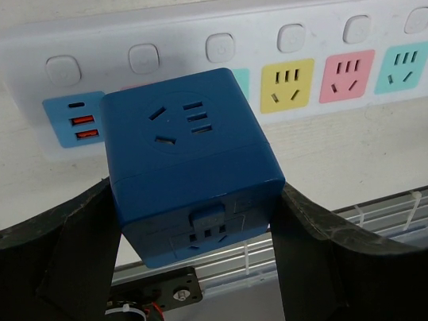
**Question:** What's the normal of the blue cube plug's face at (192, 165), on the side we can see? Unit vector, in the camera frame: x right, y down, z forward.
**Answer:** (-0.01, -0.48, -0.88)

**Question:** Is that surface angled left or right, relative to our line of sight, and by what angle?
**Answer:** 4° left.

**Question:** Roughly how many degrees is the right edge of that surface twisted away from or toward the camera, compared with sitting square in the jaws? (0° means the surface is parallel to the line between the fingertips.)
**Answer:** 1° toward the camera.

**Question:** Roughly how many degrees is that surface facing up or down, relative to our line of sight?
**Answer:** 28° up.

